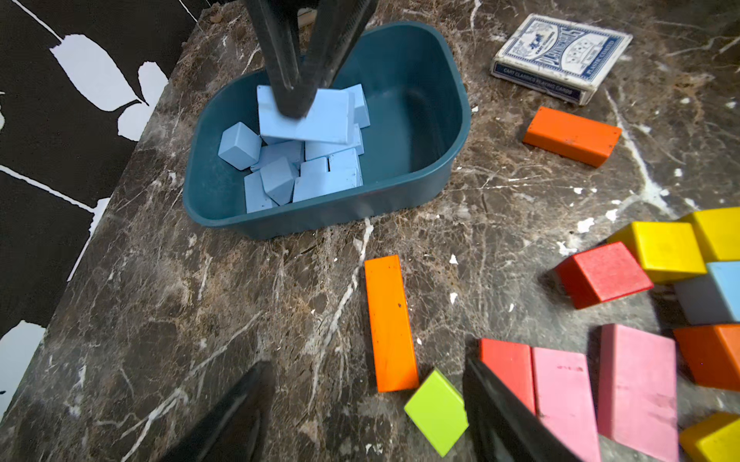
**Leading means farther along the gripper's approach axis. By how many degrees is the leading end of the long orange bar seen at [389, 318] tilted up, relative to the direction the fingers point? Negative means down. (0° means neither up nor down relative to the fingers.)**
38

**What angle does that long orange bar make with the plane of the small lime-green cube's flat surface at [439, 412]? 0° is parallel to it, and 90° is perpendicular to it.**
0 degrees

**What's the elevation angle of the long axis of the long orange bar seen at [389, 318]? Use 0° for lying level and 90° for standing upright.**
0 degrees

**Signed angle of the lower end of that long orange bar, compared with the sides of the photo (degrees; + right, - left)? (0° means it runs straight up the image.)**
6

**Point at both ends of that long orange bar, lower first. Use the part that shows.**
[396, 391] and [383, 256]

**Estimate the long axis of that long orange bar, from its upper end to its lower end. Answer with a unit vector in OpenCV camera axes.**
x=0.08, y=0.91, z=-0.40

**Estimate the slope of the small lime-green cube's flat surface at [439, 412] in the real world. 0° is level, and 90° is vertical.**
1 degree

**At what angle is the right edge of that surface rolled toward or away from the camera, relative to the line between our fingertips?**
13 degrees toward the camera

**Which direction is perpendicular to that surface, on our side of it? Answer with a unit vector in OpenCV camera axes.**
x=-0.21, y=-0.38, z=-0.90

